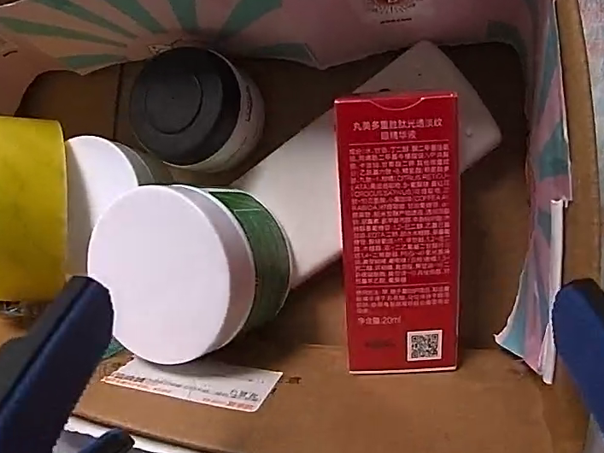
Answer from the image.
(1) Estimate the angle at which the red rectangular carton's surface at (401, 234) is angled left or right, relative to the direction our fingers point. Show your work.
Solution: Normal (right, down, forward): [-0.15, 0.28, -0.95]
Fingers: [0.04, -0.42, 0.91]
Result: left by 6 degrees
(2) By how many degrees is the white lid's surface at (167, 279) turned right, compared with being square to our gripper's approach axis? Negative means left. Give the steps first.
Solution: Normal (right, down, forward): [-0.35, 0.05, -0.94]
Fingers: [0.04, -0.42, 0.91]
Result: -19
